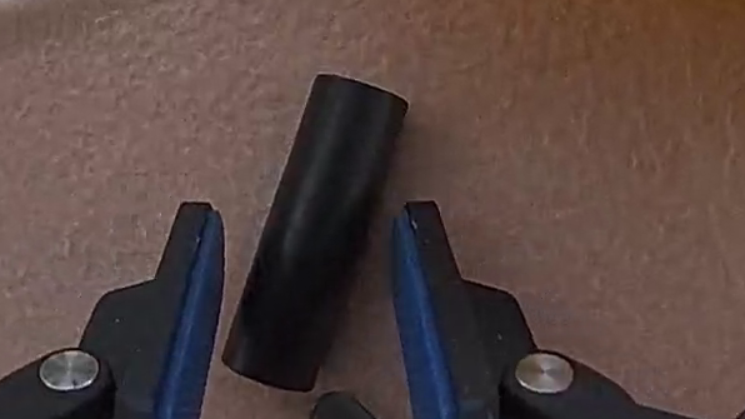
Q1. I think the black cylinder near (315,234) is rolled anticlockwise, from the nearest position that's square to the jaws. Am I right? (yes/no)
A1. no

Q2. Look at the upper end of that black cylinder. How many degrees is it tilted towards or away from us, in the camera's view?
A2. 5° towards

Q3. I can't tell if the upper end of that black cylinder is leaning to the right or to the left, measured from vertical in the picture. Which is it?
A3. right

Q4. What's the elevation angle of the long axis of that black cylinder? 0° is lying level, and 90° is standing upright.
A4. 3°

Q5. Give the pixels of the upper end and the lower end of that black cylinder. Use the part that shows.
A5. (364,83) and (264,384)

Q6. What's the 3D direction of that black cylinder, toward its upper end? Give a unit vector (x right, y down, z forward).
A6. x=0.30, y=-0.95, z=-0.03

